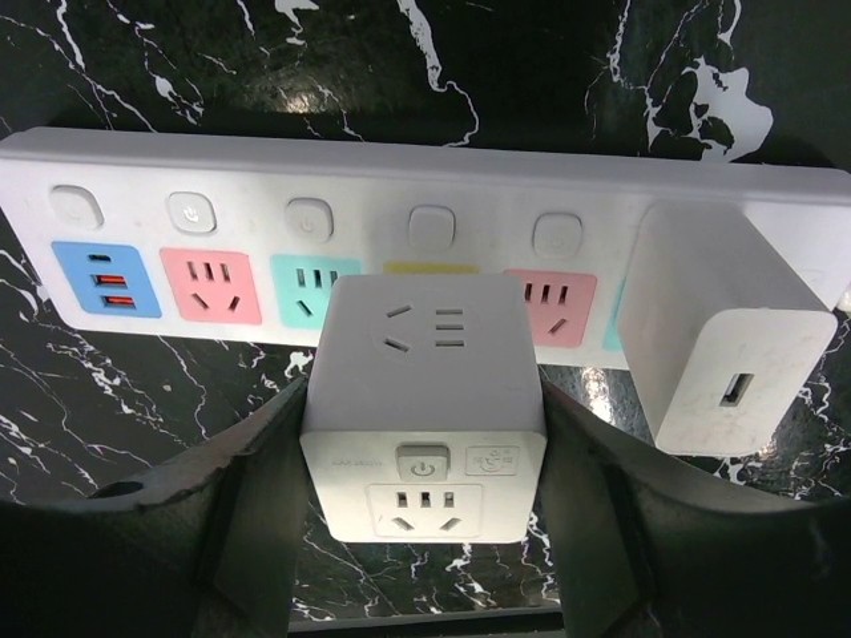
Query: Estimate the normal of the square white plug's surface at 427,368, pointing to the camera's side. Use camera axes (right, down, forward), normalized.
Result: (-0.05, -0.71, -0.70)
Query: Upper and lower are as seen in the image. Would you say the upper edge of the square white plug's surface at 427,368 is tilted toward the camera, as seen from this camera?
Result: No.
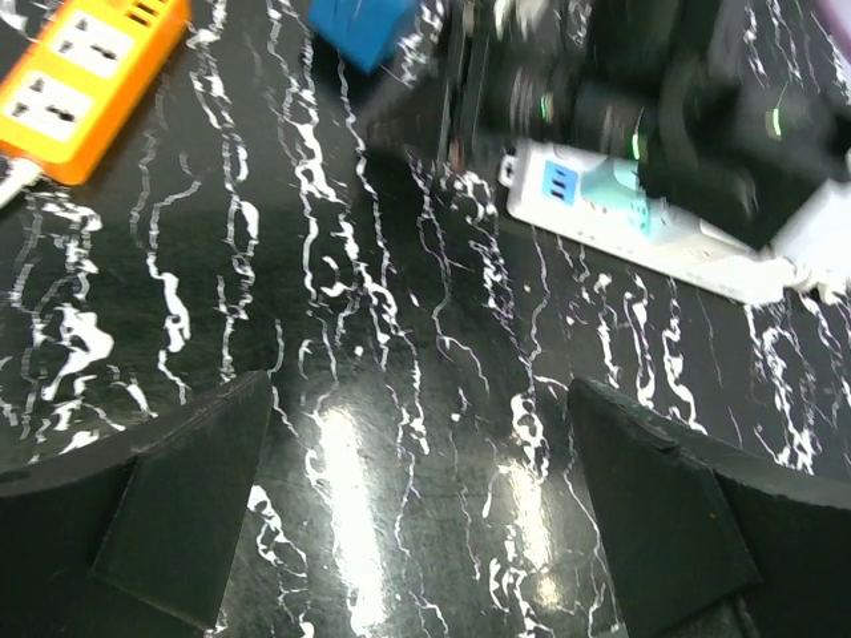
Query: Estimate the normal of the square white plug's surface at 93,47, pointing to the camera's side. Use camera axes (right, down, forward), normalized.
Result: (0.37, -0.16, -0.91)
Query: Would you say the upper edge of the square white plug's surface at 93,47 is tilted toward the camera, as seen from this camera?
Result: No.
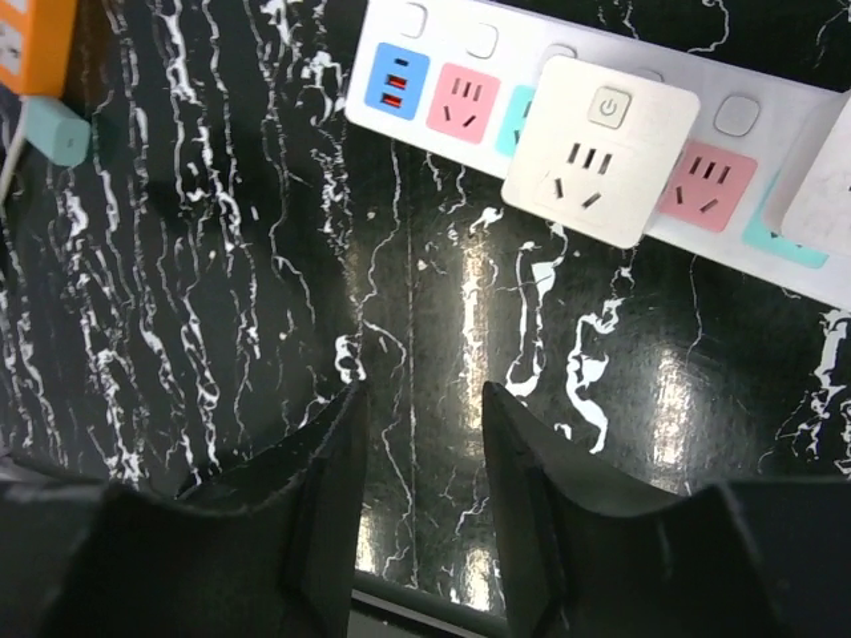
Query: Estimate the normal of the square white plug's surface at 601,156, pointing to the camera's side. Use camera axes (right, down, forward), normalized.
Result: (-0.46, 0.25, -0.85)
